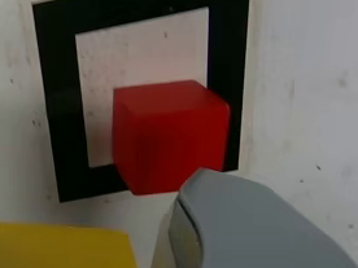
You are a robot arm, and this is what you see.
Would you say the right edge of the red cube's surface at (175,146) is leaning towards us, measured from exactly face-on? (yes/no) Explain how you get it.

Normal (right, down, forward): x=0.31, y=0.33, z=-0.89
Result: No.

